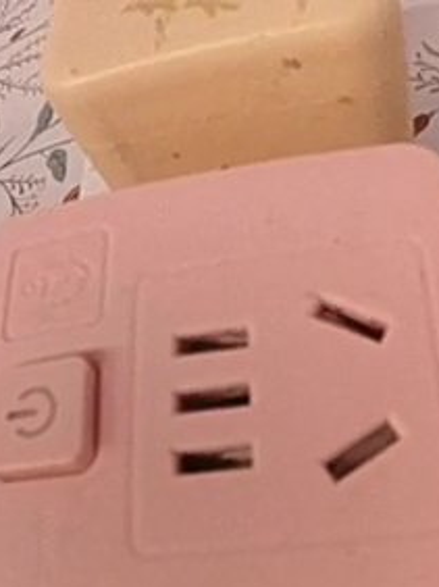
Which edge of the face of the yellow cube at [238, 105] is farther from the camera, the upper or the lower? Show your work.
Normal (right, down, forward): [0.03, 0.80, -0.59]
Result: the lower edge
